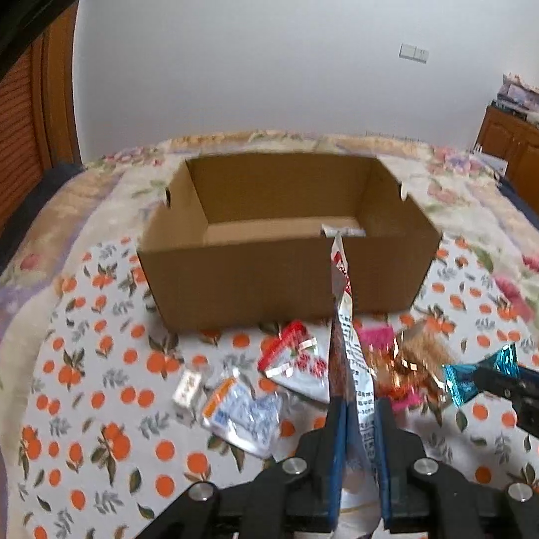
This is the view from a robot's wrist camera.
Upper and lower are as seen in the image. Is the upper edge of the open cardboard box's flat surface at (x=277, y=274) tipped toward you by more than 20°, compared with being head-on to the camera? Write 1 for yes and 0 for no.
1
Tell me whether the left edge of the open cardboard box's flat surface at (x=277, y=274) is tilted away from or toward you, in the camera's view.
Toward.
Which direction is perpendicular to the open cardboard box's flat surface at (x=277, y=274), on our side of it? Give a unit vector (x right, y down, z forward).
[0.08, 0.68, -0.73]
